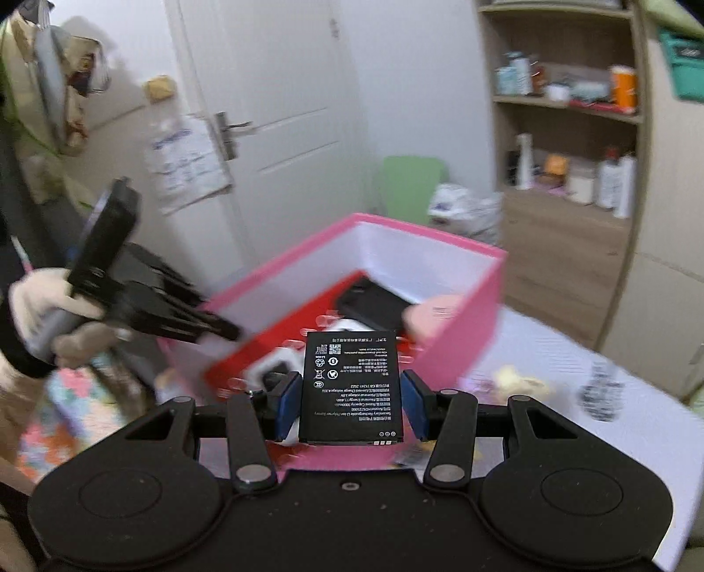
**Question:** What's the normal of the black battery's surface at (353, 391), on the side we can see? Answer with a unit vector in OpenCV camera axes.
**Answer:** x=-0.06, y=-0.68, z=-0.73

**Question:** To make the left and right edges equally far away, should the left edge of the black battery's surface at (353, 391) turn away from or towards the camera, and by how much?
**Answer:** Turn it 3 degrees towards the camera

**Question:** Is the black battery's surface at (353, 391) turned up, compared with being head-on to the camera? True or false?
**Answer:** True

